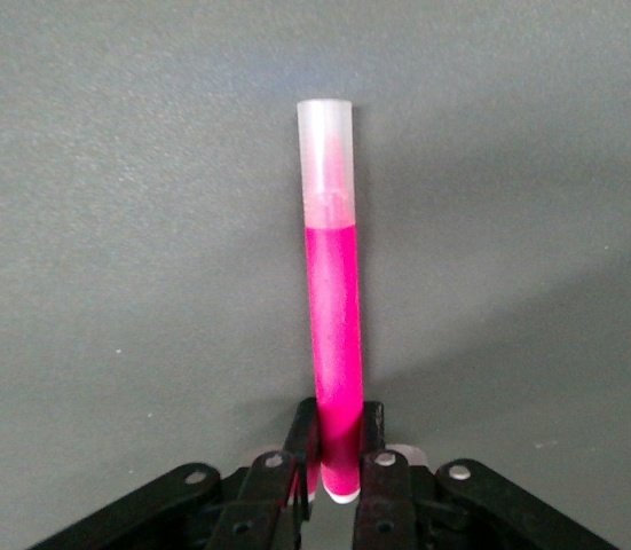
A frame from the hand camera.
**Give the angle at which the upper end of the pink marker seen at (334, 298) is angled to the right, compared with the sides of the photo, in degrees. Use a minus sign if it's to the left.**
-3

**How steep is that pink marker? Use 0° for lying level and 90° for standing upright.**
5 degrees

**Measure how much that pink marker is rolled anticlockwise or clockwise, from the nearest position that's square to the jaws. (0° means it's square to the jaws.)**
1 degree anticlockwise

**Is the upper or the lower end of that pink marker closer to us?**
upper

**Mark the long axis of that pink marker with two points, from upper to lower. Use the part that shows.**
(324, 100) and (344, 503)

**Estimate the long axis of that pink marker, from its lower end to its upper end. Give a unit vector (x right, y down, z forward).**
[-0.05, -0.99, -0.16]

